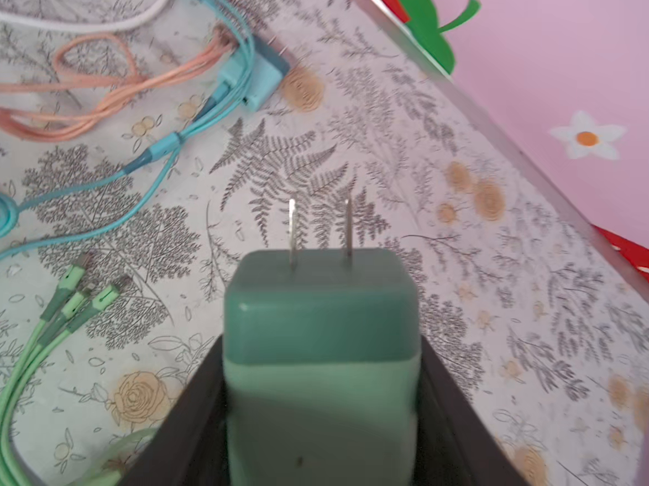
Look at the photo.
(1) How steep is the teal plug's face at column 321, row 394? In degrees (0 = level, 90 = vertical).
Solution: 26°
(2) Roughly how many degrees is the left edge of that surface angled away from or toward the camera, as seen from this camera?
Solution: toward by 3°
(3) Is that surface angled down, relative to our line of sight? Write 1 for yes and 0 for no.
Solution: 1
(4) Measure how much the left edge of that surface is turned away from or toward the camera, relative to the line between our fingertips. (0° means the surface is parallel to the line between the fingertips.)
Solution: toward by 2°
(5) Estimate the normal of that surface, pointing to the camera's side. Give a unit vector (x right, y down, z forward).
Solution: (0.05, 0.28, -0.96)
